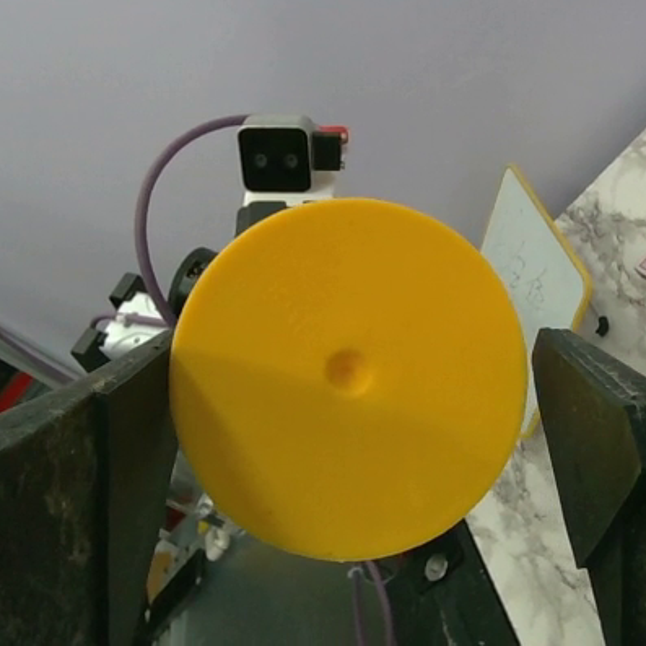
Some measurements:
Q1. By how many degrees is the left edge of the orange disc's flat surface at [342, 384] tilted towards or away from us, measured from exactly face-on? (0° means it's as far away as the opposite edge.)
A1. Away by 1°.

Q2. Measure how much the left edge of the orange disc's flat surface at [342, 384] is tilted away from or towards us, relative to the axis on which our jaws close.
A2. Towards by 3°.

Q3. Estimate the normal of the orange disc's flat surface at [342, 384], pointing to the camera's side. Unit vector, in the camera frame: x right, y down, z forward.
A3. x=-0.04, y=0.03, z=-1.00

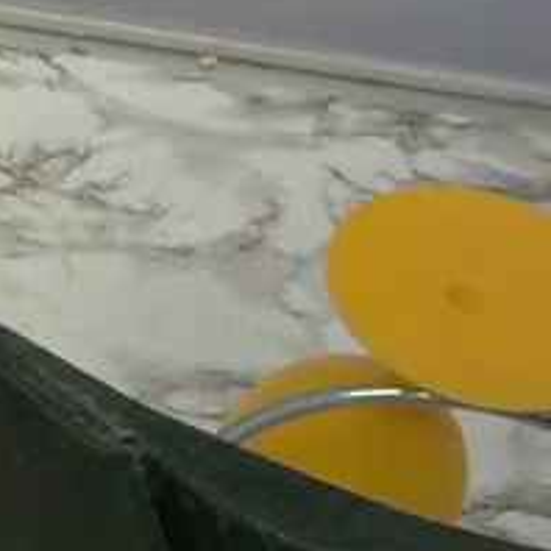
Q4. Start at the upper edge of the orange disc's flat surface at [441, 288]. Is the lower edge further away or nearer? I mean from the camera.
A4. Nearer.

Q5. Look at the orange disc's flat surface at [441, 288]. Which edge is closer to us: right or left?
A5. Left.

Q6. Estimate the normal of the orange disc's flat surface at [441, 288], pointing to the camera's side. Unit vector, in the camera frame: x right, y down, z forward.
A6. x=0.28, y=-0.57, z=-0.77

